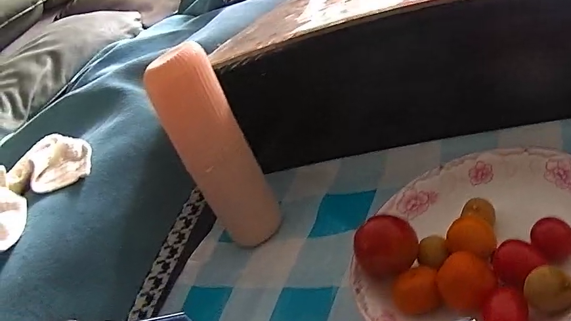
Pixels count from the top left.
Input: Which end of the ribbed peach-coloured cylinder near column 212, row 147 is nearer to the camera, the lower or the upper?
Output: upper
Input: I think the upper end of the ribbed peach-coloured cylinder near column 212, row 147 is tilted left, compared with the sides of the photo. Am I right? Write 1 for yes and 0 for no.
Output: 1
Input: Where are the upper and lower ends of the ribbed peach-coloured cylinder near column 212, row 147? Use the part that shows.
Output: column 169, row 49 and column 263, row 241
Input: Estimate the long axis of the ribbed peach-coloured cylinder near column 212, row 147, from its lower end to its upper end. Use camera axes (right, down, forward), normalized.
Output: (-0.39, -0.81, -0.43)
